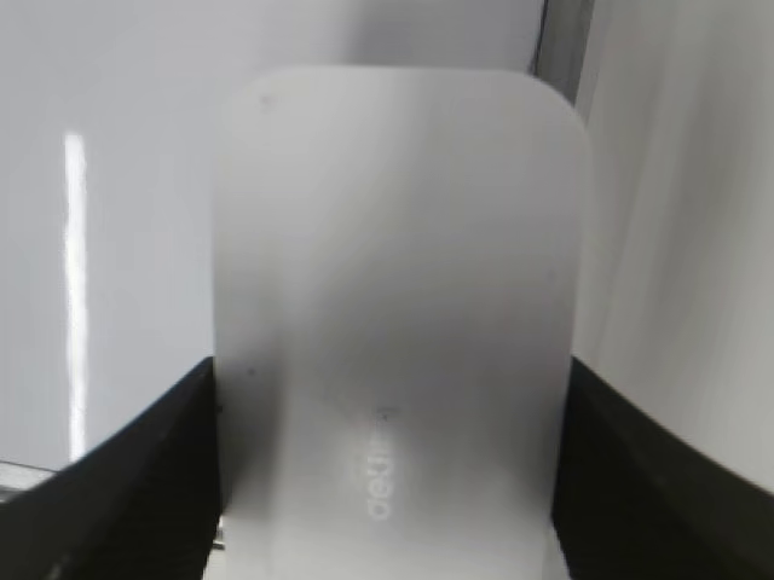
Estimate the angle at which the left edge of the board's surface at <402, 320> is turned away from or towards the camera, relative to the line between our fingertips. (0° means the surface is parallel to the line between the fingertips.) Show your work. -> Normal (right, down, forward): x=-0.05, y=0.25, z=-0.97
Line between the fingertips: x=1.00, y=-0.01, z=0.02
Result: away by 4°
